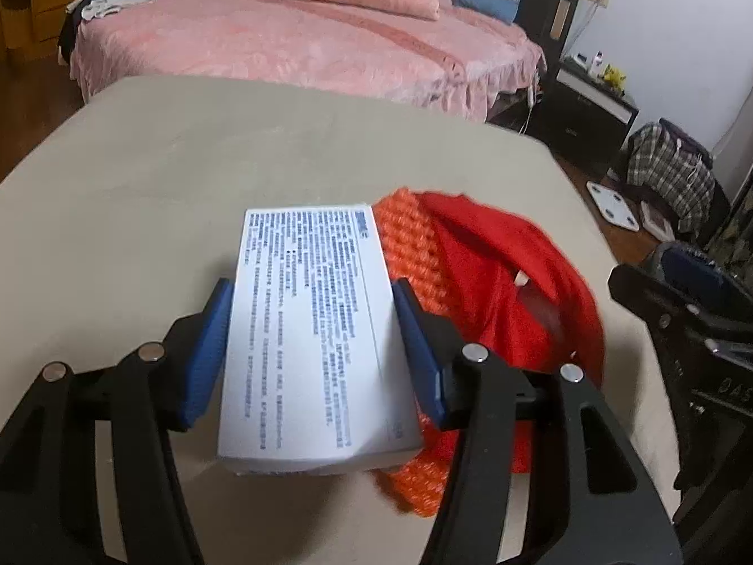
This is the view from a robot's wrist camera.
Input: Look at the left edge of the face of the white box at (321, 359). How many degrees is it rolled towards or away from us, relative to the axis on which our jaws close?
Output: 4 degrees away from us
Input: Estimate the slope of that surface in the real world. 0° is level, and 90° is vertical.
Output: 10 degrees
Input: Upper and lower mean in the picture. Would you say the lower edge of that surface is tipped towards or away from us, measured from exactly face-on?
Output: towards us
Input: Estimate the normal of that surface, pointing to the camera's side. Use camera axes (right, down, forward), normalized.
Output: (0.08, -0.63, -0.77)
